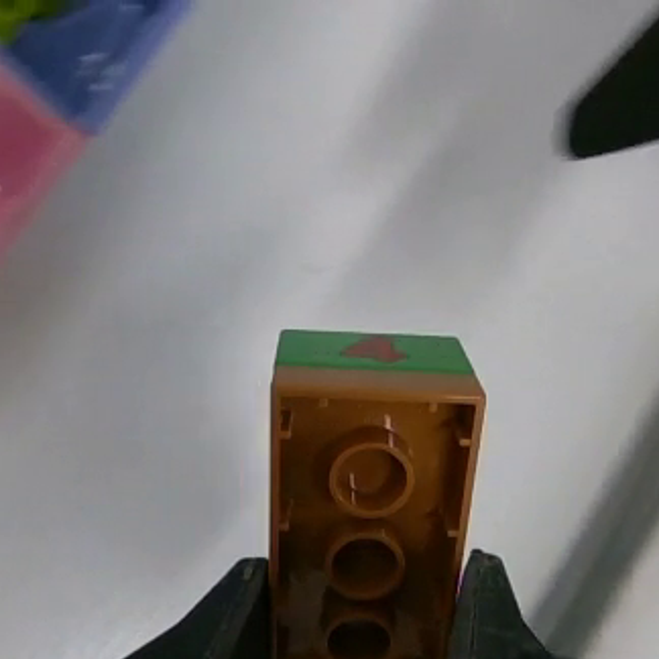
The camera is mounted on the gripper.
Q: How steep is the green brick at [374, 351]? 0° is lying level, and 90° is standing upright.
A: 30 deg
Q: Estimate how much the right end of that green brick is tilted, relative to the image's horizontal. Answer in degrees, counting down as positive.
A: 4
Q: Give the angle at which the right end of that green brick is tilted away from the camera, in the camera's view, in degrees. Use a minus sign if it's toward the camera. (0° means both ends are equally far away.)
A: 5
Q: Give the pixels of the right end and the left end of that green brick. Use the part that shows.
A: [474, 358] and [276, 345]
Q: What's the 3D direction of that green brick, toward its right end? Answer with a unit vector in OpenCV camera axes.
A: [1.00, 0.06, 0.03]
